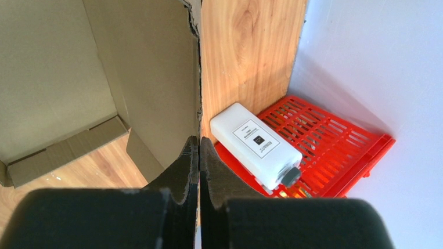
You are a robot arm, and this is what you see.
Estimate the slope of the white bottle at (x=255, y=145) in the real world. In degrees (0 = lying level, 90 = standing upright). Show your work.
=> Ends: left (x=219, y=110); right (x=293, y=183)
Axis, right to left (right, down, forward): [-0.61, -0.63, 0.48]
Up: [0.65, 0.59, -0.48]
Result: 87°
